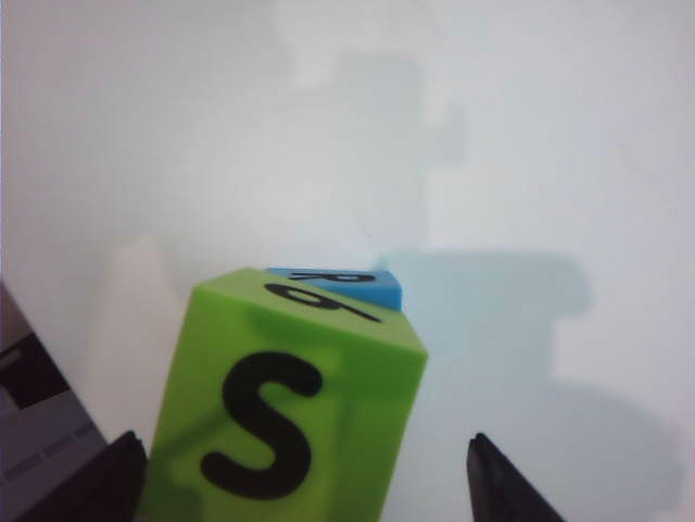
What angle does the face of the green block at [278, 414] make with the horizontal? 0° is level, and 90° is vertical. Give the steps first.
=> Normal (right, down, forward): [0.01, 0.05, -1.00]
Up: [-0.04, 0.09, -0.99]
Result: 4°
